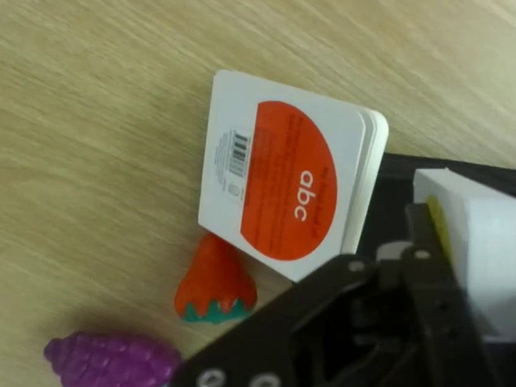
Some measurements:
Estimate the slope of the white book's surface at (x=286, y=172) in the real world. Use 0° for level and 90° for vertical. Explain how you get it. Normal (right, down, forward): x=-0.75, y=0.12, z=-0.66
Up: x=-0.05, y=0.25, z=-0.97
Result: 46 deg
